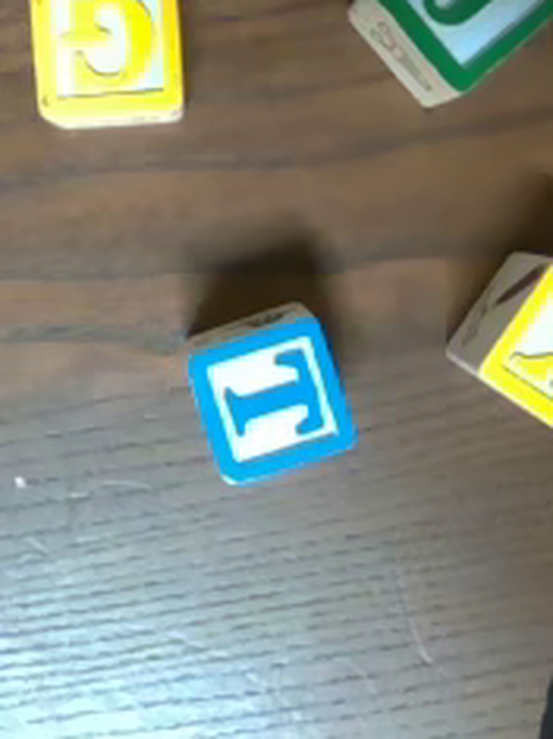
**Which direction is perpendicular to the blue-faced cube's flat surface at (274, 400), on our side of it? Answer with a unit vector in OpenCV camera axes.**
[0.06, 0.15, -0.99]

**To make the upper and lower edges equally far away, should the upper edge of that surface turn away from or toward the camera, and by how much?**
turn it 11° away from the camera

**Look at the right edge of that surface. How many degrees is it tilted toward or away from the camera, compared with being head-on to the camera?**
4° away

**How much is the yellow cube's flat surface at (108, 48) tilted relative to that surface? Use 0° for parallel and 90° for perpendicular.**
1°

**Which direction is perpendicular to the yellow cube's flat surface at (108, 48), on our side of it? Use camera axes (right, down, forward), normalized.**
[0.09, 0.16, -0.98]

